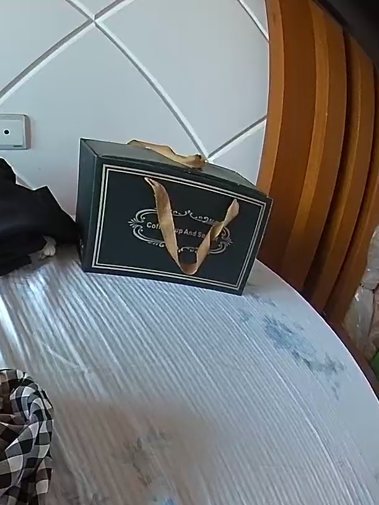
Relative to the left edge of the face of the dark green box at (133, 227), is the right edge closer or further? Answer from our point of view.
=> further
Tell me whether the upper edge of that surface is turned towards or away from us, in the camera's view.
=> towards
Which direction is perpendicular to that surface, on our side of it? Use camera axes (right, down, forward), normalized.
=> [0.30, 0.51, -0.81]
